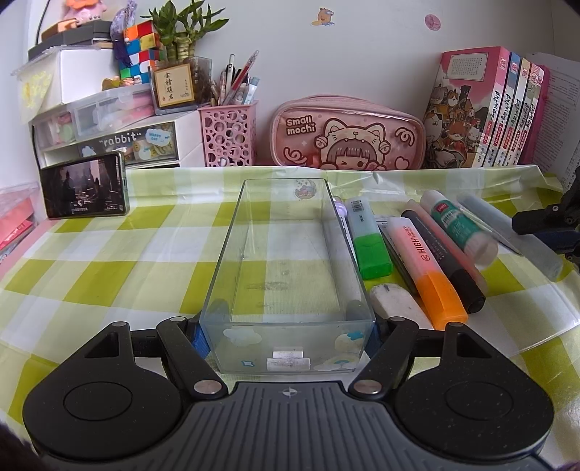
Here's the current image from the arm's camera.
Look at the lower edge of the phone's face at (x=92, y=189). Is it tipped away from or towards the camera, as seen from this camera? Away.
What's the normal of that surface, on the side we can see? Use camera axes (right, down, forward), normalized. (0.00, 0.34, -0.94)
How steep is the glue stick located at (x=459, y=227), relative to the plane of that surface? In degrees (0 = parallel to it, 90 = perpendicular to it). 73°.
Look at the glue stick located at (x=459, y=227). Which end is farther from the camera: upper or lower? Upper.
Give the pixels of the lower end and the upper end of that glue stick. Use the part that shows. (x=492, y=262) and (x=423, y=193)
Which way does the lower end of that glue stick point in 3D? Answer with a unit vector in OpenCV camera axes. (0.14, 0.56, -0.81)
